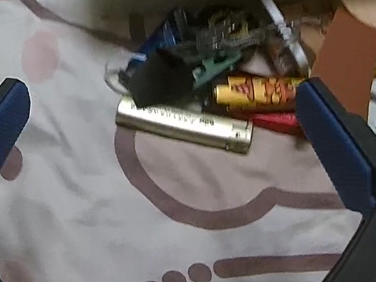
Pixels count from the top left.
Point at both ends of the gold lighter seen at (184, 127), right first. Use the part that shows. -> (252, 137) and (116, 112)
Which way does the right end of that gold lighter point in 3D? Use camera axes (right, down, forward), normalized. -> (0.98, 0.19, 0.03)
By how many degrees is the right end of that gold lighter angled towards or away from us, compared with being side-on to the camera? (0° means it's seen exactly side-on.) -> Away by 1°.
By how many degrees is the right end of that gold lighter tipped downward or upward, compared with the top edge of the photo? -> Down by 10°.
